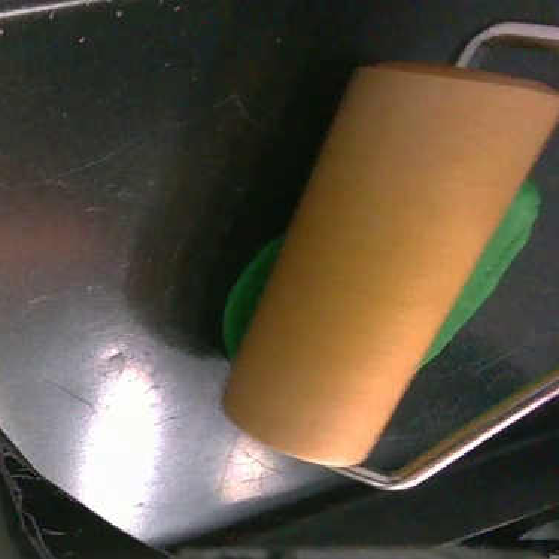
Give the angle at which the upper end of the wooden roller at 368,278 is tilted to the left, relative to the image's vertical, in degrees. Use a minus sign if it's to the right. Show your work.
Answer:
Ends: upper 475,69; lower 280,451
Result: -27
